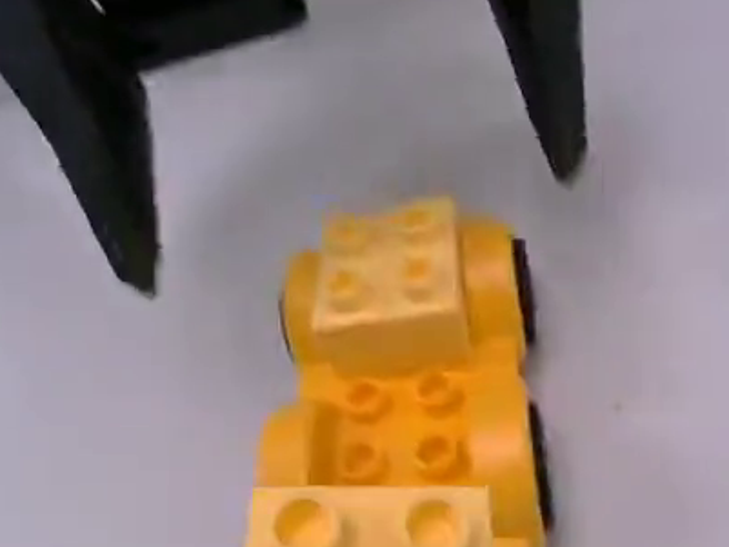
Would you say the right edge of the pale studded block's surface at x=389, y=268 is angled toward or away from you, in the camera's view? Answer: Toward
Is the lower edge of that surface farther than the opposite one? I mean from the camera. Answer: No
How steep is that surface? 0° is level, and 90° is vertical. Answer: 1 deg
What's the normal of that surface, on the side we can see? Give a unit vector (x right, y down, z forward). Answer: x=-0.27, y=-0.67, z=-0.70
